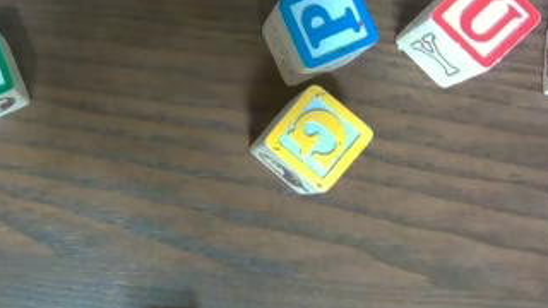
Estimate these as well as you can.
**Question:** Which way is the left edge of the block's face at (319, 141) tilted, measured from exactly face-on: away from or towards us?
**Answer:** Towards

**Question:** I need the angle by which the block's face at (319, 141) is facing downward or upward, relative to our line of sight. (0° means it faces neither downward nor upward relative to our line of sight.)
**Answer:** 7° up

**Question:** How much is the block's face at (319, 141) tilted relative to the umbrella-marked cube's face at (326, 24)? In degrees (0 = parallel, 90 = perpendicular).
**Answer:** 1°

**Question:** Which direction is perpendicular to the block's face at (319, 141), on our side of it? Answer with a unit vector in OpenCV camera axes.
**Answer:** x=0.23, y=-0.09, z=-0.97

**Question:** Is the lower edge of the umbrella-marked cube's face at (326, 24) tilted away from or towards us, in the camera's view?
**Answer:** Towards

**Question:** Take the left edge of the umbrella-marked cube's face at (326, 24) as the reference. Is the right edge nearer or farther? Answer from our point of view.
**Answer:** Farther

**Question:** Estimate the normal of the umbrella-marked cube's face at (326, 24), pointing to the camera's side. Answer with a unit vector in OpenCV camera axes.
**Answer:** x=0.22, y=-0.11, z=-0.97

